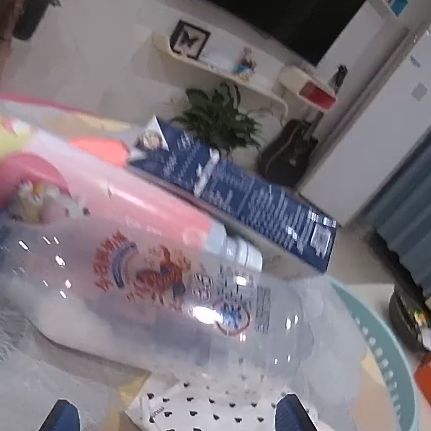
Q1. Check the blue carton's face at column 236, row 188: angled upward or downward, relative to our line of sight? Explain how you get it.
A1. Normal (right, down, forward): [0.33, -0.24, -0.91]
Result: Up.

